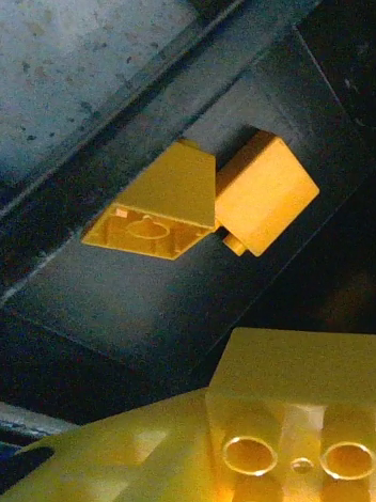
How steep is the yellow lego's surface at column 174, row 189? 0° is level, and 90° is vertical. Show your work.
Normal (right, down, forward): x=0.47, y=-0.49, z=-0.73
Up: x=0.30, y=0.36, z=-0.88
Result: 52°
